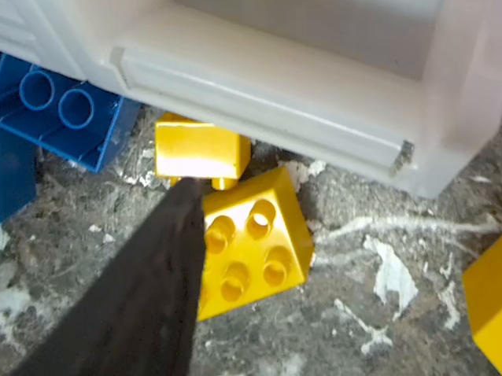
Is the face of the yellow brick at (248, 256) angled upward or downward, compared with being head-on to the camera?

Down

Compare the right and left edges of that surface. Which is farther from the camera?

Left

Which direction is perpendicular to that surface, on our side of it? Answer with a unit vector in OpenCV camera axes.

[-0.27, 0.37, -0.89]

